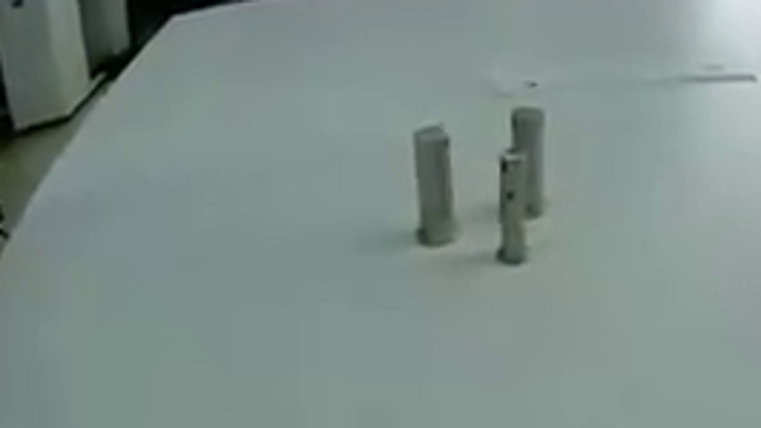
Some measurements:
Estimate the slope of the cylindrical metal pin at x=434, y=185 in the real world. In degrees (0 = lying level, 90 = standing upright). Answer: 88 deg
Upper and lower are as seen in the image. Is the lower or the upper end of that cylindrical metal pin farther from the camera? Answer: the lower end
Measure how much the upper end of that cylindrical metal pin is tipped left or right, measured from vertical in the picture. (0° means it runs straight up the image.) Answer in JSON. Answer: {"direction": "left", "degrees": 4}
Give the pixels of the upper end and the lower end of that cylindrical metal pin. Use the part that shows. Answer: x=430, y=125 and x=439, y=245
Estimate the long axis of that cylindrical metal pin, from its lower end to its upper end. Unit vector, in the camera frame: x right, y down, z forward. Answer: x=-0.12, y=-0.86, z=-0.50
